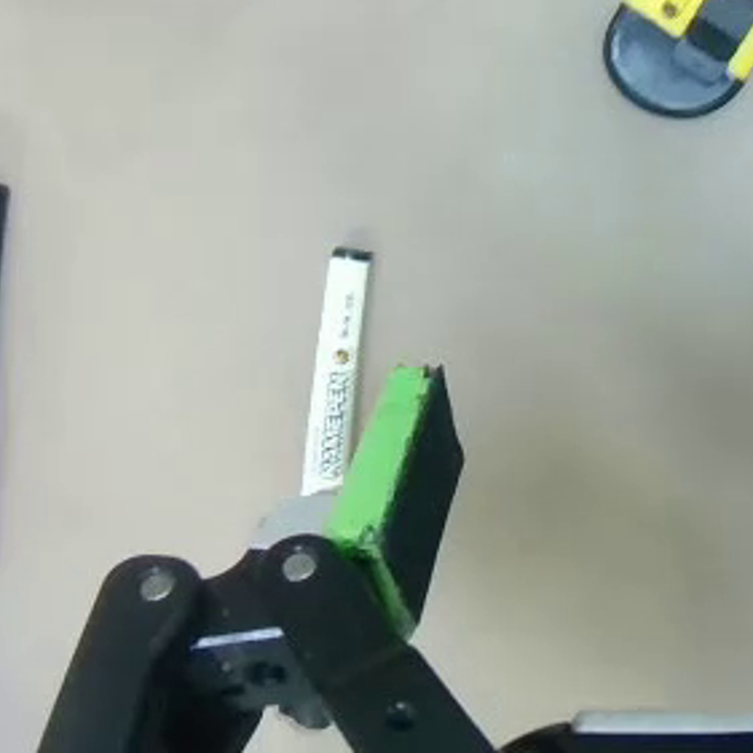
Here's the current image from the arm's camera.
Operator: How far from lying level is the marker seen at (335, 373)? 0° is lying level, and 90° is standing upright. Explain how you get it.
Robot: Ends: upper (353, 250); lower (322, 497)
Axis, lower to upper (right, down, forward): x=0.14, y=-0.97, z=-0.18
Up: x=-0.20, y=0.15, z=-0.97
Result: 0°
